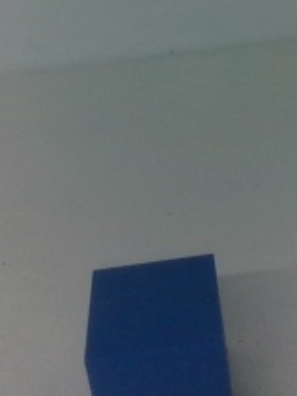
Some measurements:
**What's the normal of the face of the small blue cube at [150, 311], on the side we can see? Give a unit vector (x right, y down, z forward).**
(-0.16, -0.80, -0.58)

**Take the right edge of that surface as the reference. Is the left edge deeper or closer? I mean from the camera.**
deeper

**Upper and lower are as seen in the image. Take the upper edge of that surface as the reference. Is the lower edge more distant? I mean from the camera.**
no

